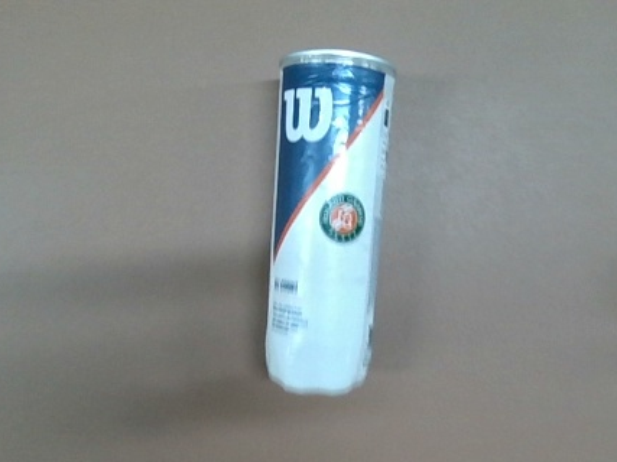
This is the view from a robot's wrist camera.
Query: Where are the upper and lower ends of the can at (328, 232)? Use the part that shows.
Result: (340, 50) and (318, 394)
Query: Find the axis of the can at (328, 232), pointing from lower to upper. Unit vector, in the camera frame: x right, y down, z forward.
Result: [0.06, -1.00, -0.04]
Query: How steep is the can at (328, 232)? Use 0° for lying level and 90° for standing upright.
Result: 1°
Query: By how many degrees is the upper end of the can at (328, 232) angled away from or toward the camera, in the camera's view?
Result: 3° toward the camera
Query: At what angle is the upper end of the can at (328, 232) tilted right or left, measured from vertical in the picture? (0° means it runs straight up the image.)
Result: 4° right
